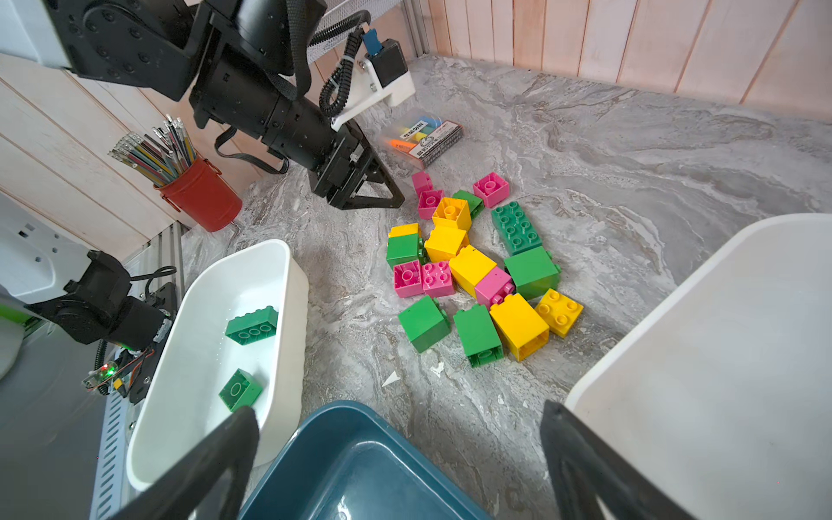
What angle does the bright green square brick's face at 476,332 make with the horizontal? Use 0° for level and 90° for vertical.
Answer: 1°
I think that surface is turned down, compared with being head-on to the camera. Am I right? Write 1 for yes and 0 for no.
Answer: 0
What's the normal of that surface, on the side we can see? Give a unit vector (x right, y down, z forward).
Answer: x=-0.30, y=-0.57, z=-0.76
